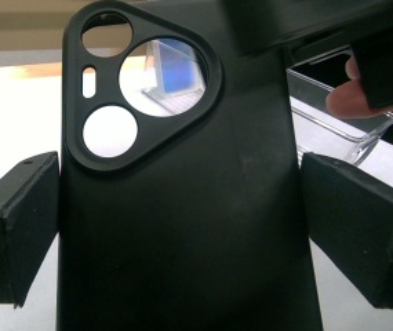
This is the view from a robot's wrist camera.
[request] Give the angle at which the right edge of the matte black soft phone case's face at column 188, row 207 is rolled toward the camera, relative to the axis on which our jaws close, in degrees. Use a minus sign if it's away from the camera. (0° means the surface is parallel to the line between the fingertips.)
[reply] 2
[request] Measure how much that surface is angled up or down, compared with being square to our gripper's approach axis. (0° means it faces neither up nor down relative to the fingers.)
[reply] Up by 27 degrees
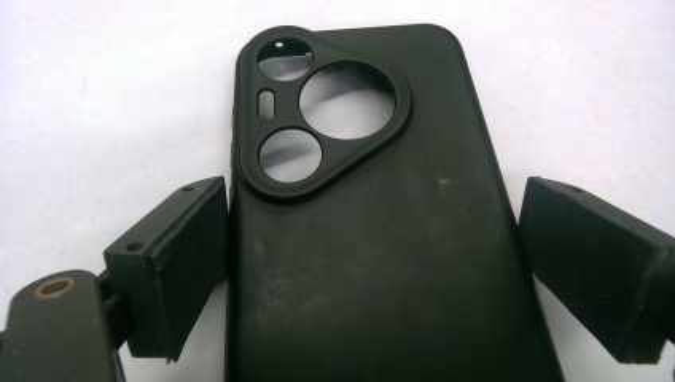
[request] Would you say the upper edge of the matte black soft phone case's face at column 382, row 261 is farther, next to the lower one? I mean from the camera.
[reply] Yes
